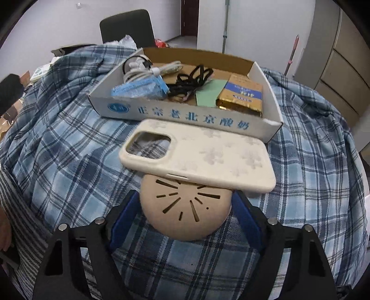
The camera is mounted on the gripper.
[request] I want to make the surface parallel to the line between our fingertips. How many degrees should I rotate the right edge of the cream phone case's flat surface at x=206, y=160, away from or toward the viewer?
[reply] Turn it 3 deg toward the viewer.
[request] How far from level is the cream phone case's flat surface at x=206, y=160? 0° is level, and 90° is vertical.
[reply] 9 deg.
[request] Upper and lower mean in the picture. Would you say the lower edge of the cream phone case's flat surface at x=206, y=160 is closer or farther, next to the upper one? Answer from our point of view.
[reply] Closer.
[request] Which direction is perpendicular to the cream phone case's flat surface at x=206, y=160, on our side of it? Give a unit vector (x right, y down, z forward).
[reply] [0.06, -0.67, -0.74]
